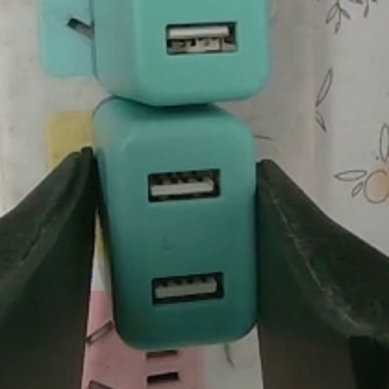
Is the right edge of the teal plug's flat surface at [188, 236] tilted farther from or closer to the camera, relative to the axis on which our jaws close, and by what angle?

Farther from the camera by 7 degrees.

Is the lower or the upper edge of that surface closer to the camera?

The upper edge.

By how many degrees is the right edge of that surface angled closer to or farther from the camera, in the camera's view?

Farther from the camera by 7 degrees.

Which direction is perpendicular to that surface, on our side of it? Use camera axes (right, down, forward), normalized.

(0.13, 0.21, -0.97)

